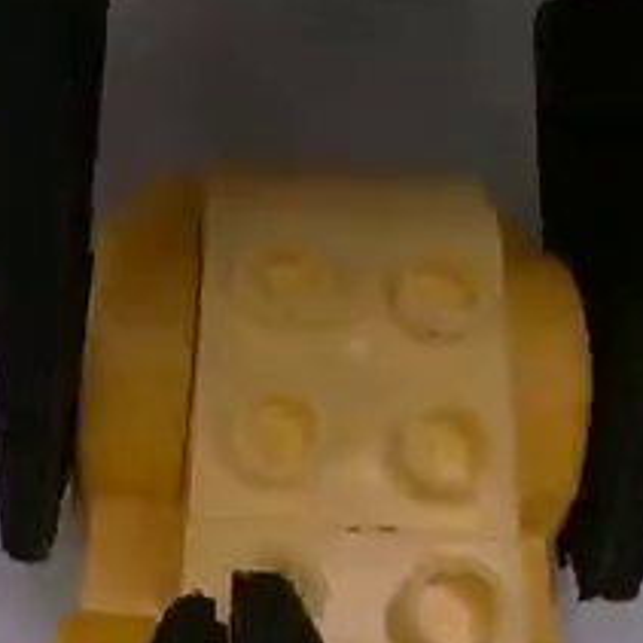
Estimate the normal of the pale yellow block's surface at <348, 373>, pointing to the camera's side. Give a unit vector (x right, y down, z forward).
x=0.14, y=-0.39, z=-0.91
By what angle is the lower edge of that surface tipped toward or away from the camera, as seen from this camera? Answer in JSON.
{"direction": "toward", "degrees": 21}
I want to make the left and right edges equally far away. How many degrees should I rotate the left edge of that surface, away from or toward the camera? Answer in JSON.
{"turn": "away", "degrees": 10}
